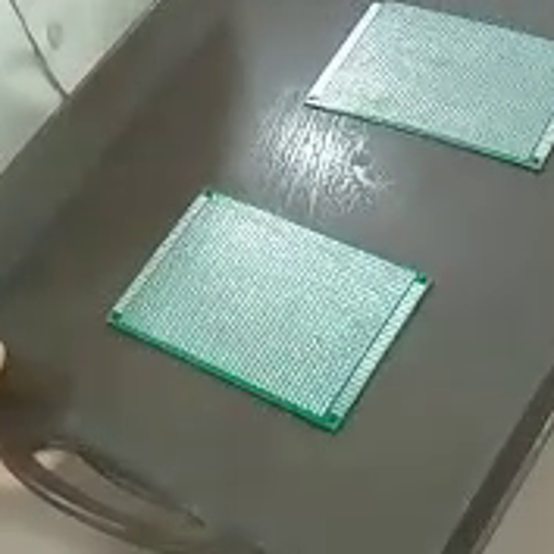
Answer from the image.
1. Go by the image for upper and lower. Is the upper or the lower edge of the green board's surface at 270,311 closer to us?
The lower edge
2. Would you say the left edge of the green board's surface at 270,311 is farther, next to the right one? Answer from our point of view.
Yep
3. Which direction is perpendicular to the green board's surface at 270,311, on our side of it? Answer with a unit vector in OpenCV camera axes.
x=-0.22, y=-0.58, z=-0.79
